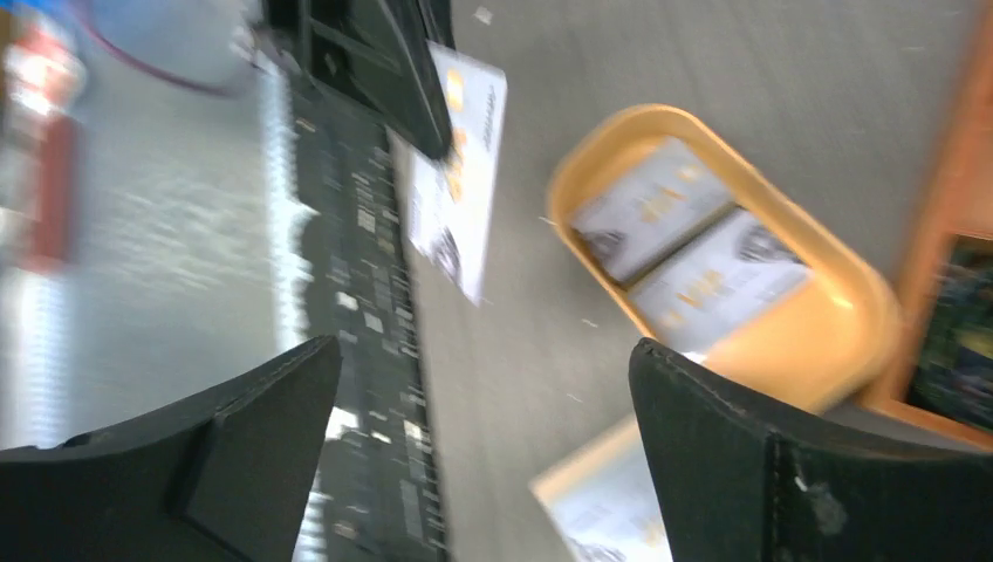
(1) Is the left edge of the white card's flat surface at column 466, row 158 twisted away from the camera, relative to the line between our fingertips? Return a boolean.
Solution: True
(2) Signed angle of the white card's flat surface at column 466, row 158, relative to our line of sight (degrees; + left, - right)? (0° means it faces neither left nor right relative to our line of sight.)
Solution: 56
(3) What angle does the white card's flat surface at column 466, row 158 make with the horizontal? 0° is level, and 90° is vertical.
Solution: 36 degrees
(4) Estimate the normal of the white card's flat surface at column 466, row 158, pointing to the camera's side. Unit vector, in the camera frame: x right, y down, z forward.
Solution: x=-0.80, y=0.17, z=-0.58
